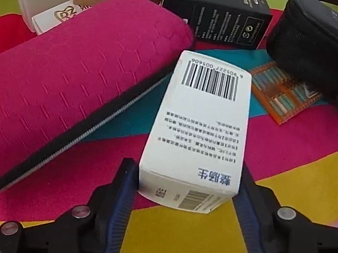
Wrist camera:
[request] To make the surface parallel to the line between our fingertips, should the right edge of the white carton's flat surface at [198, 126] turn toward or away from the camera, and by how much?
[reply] turn it toward the camera by 9°
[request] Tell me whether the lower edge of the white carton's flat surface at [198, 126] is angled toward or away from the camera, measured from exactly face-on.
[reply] toward
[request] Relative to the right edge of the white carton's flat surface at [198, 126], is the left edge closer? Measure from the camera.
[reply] yep
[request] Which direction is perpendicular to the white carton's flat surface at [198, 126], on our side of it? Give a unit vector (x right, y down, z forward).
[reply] (0.12, -0.46, -0.88)
